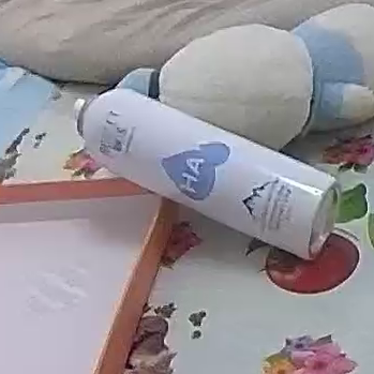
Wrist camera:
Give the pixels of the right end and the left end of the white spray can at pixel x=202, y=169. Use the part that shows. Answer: x=332, y=228 and x=76, y=107
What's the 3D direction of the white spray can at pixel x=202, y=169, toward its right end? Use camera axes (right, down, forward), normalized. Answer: x=0.83, y=0.37, z=-0.43
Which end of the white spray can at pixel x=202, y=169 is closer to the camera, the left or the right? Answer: right
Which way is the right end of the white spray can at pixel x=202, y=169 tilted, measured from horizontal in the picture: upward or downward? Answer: down
